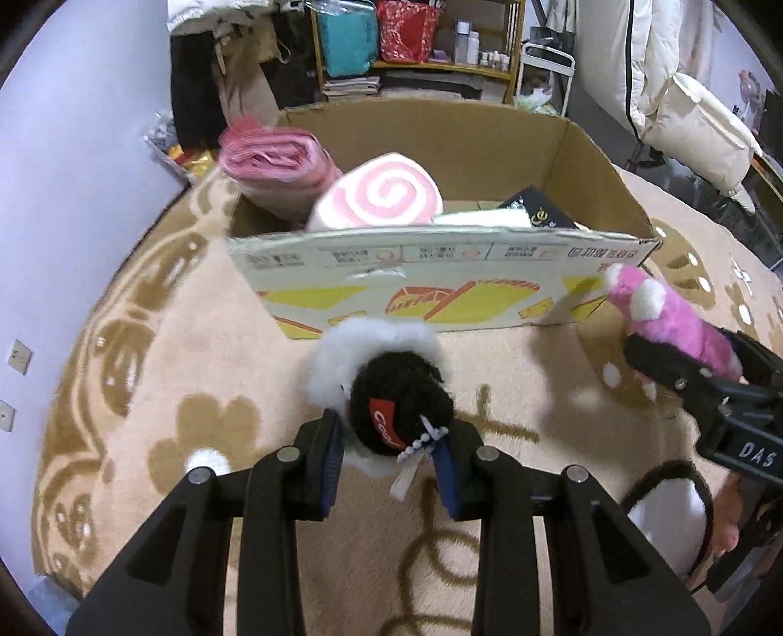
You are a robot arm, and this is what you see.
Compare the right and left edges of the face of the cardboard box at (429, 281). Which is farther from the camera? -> right
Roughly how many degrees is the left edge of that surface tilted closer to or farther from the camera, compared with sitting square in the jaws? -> 4° closer
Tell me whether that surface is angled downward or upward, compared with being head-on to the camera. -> down
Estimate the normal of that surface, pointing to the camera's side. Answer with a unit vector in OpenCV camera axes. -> [0.07, 0.90, -0.44]
